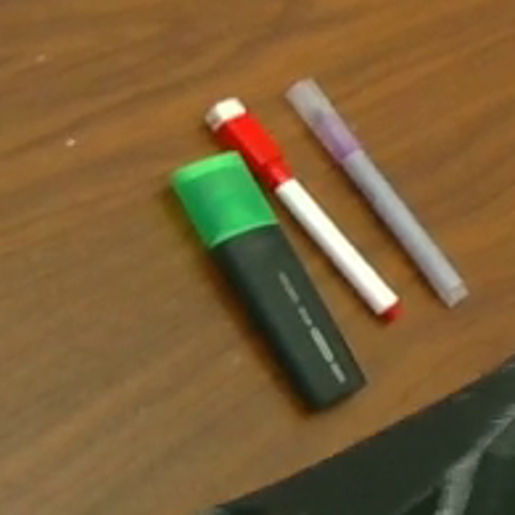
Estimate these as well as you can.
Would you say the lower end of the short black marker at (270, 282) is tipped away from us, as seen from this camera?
nope
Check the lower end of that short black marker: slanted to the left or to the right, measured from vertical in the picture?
right
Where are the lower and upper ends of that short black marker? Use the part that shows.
(339, 400) and (199, 161)
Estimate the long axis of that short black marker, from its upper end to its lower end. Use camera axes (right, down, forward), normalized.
(0.45, 0.86, -0.24)
